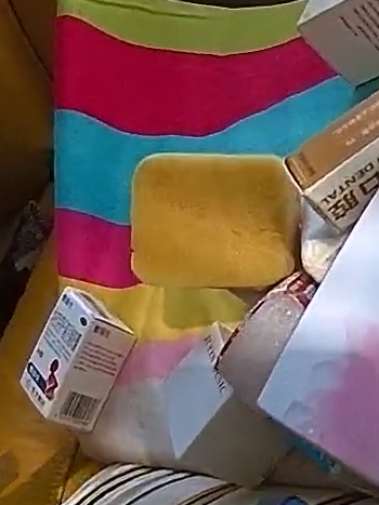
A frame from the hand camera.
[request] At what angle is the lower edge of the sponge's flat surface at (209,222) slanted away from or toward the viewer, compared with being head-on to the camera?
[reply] away by 2°
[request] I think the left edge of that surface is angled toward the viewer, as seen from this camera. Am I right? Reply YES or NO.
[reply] NO
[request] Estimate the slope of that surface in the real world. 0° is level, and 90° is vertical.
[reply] 47°
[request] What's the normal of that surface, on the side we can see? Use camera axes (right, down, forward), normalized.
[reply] (-0.42, 0.08, -0.90)
